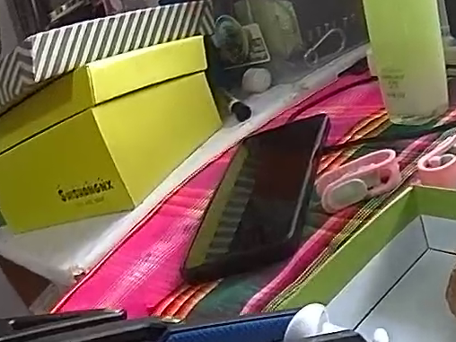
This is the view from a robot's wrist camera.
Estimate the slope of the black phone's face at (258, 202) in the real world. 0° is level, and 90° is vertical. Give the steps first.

Normal (right, down, forward): x=-0.43, y=-0.82, z=-0.38
Up: x=-0.40, y=-0.85, z=-0.33
Result: 4 deg

